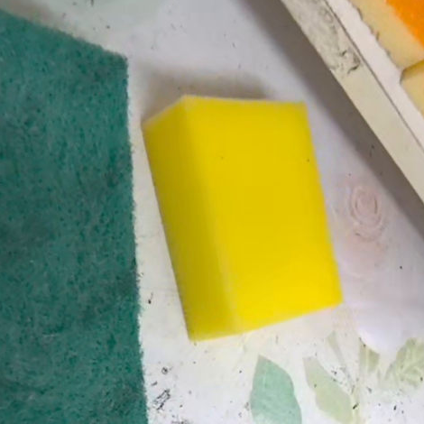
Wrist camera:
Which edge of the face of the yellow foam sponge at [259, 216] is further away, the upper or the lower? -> upper
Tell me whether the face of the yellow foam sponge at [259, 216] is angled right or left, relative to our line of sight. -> right
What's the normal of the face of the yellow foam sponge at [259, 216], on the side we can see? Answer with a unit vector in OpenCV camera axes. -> [0.60, -0.23, -0.77]
